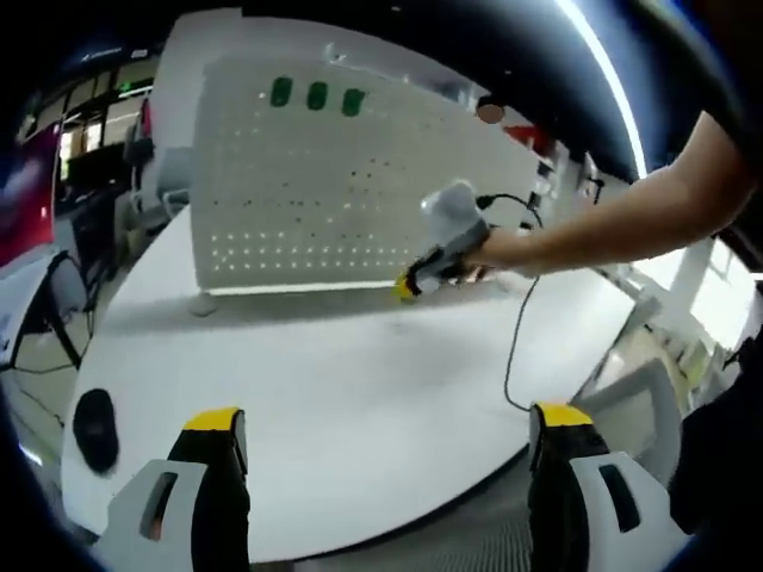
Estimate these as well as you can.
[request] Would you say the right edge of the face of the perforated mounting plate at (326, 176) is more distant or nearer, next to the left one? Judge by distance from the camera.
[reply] More distant.
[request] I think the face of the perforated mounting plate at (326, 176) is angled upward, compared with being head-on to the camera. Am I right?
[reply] No.
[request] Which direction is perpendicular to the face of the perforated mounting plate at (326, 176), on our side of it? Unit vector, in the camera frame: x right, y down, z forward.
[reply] (0.42, 0.52, -0.74)
